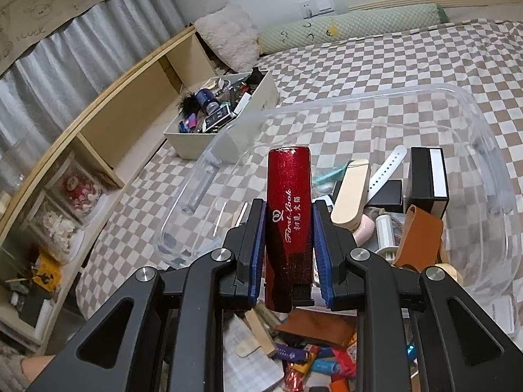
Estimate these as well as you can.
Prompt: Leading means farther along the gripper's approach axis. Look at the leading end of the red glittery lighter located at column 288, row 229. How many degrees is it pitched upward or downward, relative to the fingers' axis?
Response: up by 49°

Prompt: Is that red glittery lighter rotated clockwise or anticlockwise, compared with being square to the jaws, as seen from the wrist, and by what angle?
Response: 0°

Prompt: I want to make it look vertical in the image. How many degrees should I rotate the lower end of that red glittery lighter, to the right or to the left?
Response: 0°

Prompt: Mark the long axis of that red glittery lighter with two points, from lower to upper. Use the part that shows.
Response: column 288, row 312 and column 289, row 146

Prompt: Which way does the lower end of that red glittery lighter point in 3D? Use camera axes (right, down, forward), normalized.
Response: x=-0.04, y=0.97, z=-0.23

